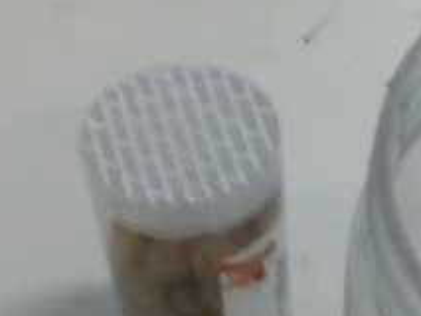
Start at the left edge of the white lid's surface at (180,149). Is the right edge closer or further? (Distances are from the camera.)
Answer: closer
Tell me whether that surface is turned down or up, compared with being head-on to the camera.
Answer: up
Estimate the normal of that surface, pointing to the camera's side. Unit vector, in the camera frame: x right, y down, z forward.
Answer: (-0.09, -0.69, -0.72)
